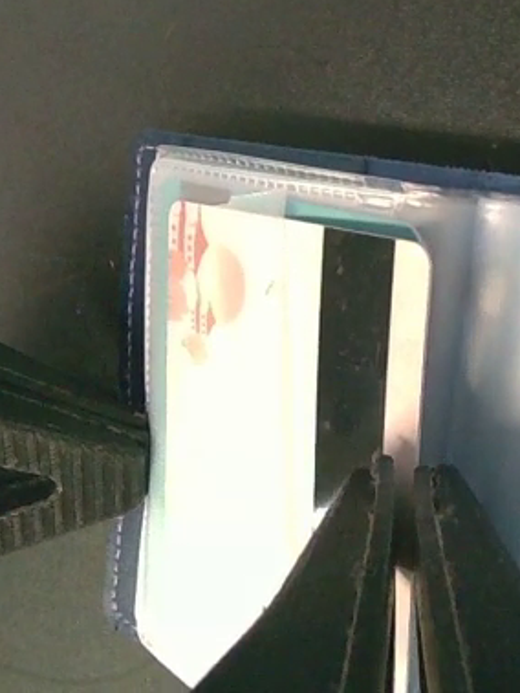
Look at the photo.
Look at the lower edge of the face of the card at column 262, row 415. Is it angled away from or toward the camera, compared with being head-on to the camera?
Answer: Away from the camera
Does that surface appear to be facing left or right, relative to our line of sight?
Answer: Left
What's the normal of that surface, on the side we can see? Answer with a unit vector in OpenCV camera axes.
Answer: x=-0.70, y=0.17, z=-0.69
